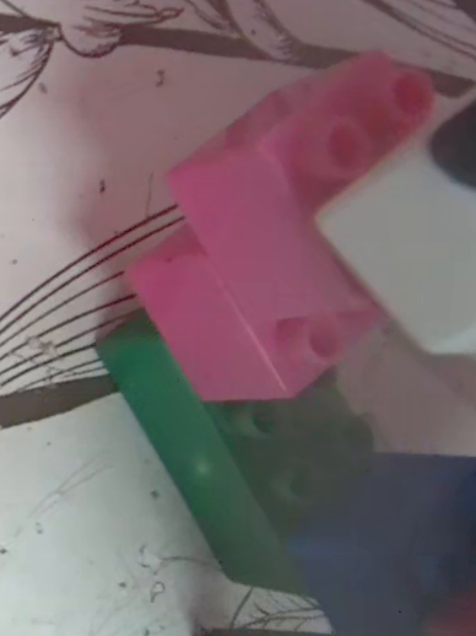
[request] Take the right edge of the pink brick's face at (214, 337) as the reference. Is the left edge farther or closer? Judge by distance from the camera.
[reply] farther
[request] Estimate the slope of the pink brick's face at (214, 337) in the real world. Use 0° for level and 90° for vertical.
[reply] 89 degrees
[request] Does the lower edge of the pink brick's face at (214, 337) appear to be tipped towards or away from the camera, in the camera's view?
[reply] away from the camera
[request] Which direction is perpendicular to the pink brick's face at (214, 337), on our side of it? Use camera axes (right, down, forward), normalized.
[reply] x=-0.58, y=0.47, z=-0.67
